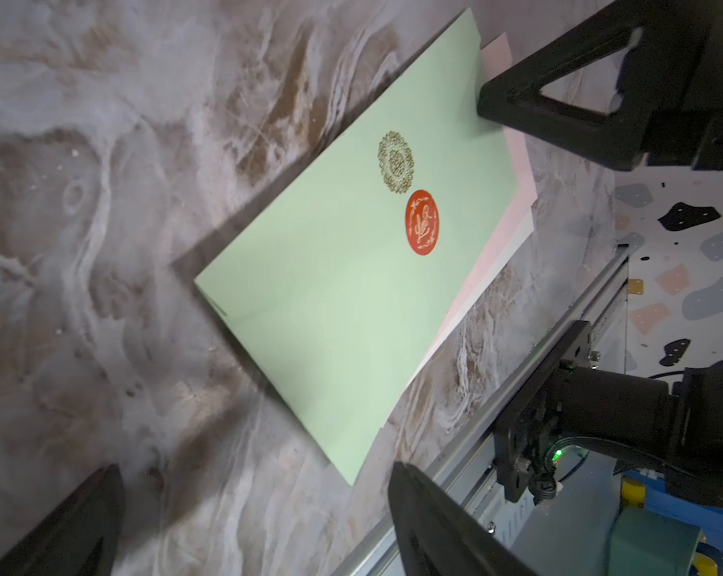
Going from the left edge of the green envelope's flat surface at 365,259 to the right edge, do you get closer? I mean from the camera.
No.
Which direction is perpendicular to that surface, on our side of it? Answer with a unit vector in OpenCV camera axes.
[0.77, 0.05, -0.63]
